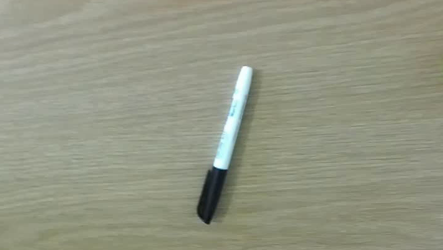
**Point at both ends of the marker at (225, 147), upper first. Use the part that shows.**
(250, 66) and (202, 222)

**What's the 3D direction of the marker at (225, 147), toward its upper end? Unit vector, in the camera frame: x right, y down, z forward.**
[0.27, -0.96, -0.07]

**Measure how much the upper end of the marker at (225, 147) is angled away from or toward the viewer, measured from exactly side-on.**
toward by 6 degrees

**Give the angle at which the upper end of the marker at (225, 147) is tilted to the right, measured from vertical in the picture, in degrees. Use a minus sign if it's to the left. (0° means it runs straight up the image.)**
17

